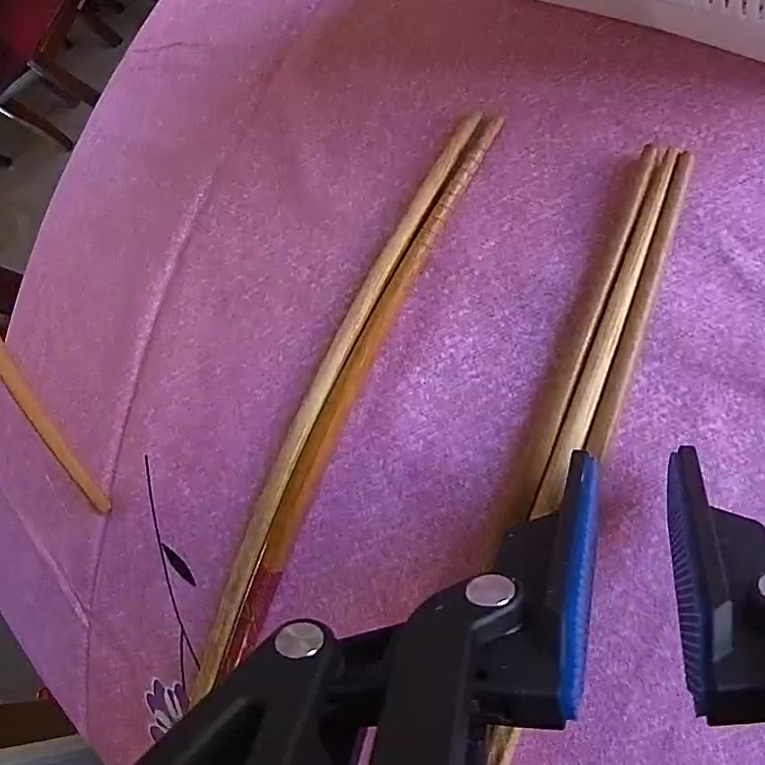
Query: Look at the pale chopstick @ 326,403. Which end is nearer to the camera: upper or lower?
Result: The upper end.
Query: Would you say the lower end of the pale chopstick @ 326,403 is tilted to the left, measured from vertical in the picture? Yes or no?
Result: Yes.
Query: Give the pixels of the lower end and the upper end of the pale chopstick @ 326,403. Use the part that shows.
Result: 208,708 and 490,113
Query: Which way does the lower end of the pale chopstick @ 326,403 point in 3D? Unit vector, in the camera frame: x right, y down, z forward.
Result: x=-0.46, y=0.88, z=0.14
